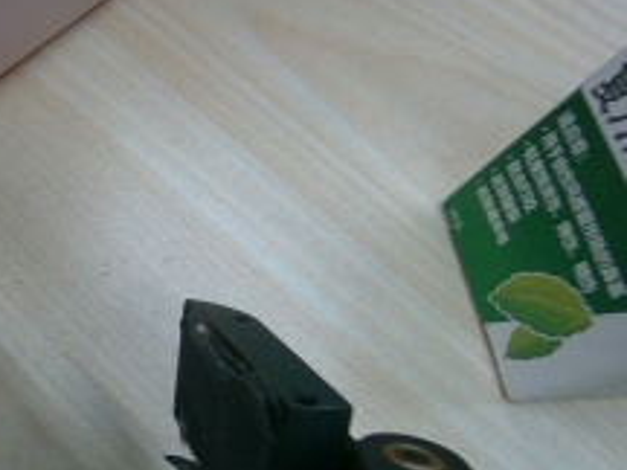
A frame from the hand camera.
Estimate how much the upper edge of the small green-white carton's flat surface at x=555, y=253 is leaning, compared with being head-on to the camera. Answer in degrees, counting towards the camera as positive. 2
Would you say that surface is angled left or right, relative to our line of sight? Left.
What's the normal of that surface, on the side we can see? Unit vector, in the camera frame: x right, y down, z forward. [-0.88, 0.03, -0.47]
